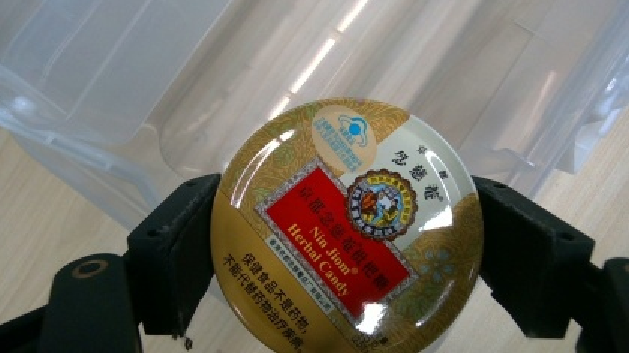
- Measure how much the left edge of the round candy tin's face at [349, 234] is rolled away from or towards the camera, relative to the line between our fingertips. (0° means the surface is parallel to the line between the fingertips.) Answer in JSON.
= {"direction": "away", "degrees": 1}
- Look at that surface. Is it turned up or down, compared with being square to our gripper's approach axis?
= Up
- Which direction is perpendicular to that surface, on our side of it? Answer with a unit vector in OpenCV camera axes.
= [-0.01, -0.03, -1.00]
